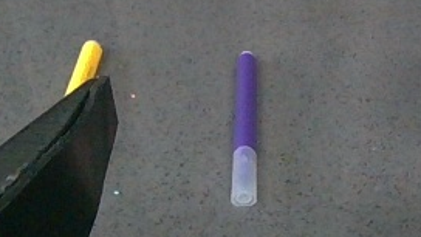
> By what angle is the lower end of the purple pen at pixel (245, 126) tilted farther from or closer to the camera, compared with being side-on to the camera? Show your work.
Ends: lower (243, 205); upper (247, 51)
Axis, upper to lower (right, down, forward): x=-0.05, y=0.71, z=-0.70
Result: Closer by 45°.
